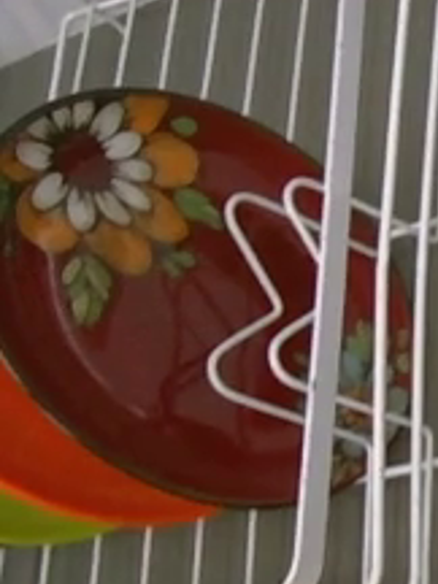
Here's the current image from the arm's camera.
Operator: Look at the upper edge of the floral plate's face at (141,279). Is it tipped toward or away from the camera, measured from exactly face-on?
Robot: Away
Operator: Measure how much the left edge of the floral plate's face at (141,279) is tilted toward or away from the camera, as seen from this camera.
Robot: 19° toward
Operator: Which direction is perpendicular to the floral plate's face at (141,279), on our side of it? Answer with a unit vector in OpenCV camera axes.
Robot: [0.36, -0.26, -0.90]
